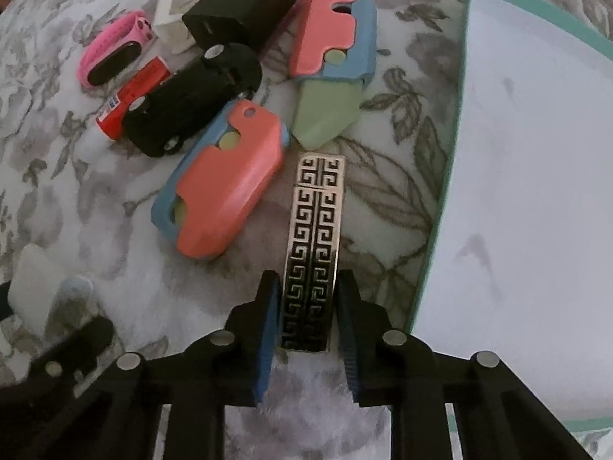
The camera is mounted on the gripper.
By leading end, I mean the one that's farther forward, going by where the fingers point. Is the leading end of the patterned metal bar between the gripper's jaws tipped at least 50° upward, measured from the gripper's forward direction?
yes

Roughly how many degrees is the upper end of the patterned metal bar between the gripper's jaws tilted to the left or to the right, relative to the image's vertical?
to the right by 5°

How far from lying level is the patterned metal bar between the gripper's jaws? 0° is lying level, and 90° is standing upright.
4°

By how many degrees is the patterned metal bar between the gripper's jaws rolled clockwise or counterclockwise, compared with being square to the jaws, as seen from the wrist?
clockwise by 6°

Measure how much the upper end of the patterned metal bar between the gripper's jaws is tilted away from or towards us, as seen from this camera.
away from us by 1°

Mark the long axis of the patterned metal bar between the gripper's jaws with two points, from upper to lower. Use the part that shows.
(321,153) and (302,351)

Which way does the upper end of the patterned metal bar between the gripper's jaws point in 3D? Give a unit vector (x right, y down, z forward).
x=0.09, y=-0.99, z=0.09

